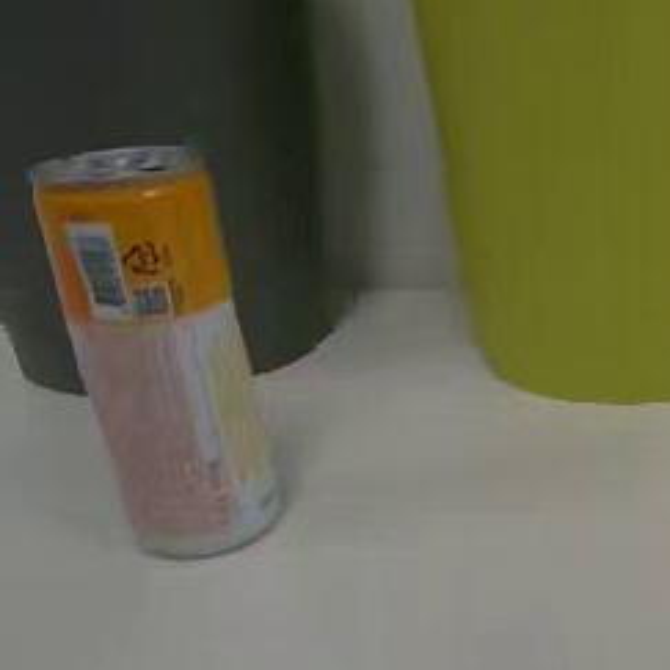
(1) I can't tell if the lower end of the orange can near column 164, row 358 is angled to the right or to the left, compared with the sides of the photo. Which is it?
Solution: right
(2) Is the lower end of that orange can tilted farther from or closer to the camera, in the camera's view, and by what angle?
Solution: 19° farther
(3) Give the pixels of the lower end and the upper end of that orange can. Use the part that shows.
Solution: column 214, row 552 and column 109, row 150
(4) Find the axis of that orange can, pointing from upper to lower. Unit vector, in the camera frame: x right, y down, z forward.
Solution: [0.14, 0.94, 0.32]
